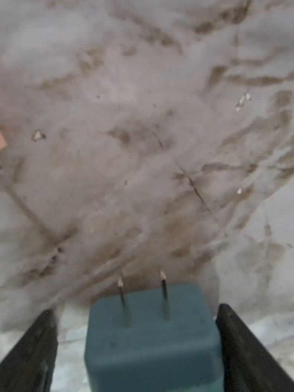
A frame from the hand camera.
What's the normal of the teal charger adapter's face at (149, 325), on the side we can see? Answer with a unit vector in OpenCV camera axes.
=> x=-0.13, y=-0.91, z=-0.39
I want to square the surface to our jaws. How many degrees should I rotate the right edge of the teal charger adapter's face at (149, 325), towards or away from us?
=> turn it away from us by 8 degrees
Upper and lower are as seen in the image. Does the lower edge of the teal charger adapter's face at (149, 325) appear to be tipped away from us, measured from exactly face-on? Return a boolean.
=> false
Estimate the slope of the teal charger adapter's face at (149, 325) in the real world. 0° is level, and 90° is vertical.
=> 88 degrees
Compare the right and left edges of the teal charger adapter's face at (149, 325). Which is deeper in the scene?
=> the left edge
